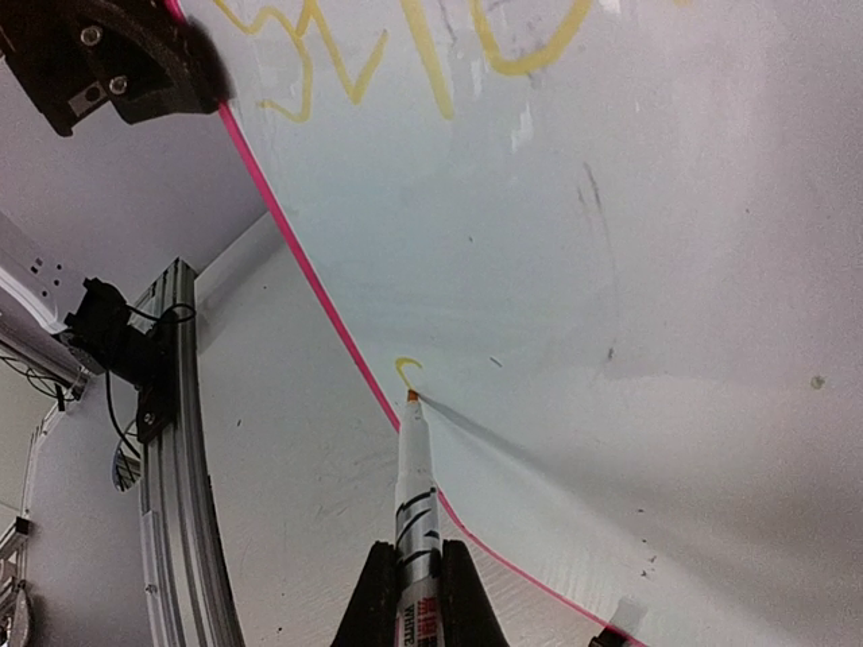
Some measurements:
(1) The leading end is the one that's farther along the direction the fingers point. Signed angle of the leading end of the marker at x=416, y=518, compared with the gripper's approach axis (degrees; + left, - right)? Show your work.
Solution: Ends: upper x=413, y=390; lower x=419, y=646
Axis, lower to upper (right, down, forward): x=-0.05, y=-0.42, z=0.91
Fingers: x=-0.02, y=-0.44, z=0.90
Result: 1
